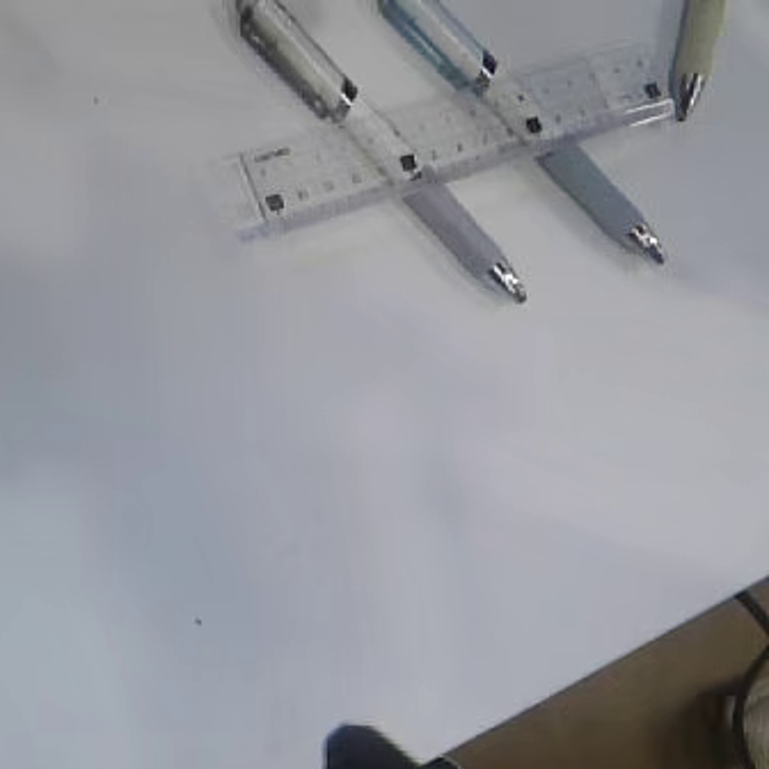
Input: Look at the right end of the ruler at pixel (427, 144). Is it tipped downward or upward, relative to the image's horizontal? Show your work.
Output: Ends: right (668, 72); left (218, 206)
Result: upward
